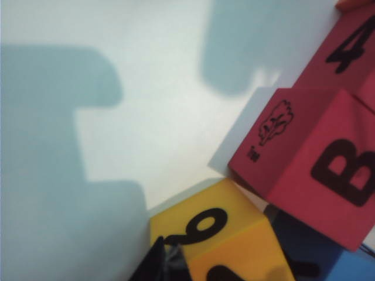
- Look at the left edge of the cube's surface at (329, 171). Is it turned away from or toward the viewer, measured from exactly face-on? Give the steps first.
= Normal (right, down, forward): [0.17, 0.18, -0.97]
Result: toward the viewer
